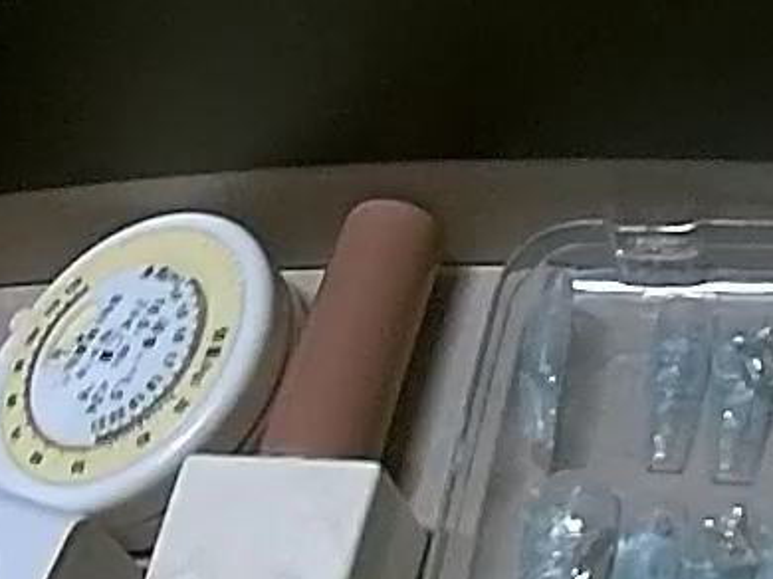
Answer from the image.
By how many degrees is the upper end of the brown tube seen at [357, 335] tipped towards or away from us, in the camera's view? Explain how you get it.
Ends: upper [405, 202]; lower [314, 469]
Axis, lower to upper (right, down, forward): x=0.27, y=-0.82, z=0.50
Result: 29 degrees away from us
